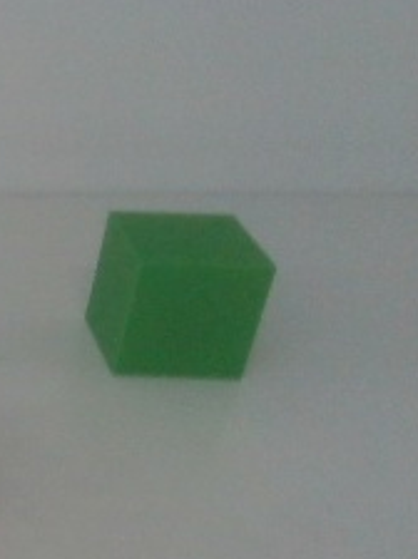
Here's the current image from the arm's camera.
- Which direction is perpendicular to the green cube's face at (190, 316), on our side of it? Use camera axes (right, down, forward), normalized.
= (0.21, 0.39, -0.89)
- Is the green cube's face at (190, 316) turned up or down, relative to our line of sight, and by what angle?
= 25° down
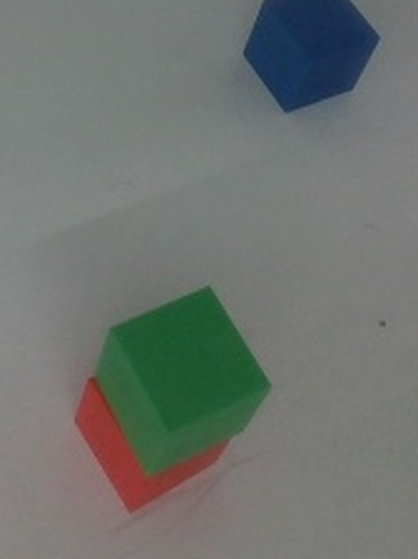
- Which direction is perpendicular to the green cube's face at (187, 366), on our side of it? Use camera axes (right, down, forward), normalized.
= (0.23, -0.44, -0.87)
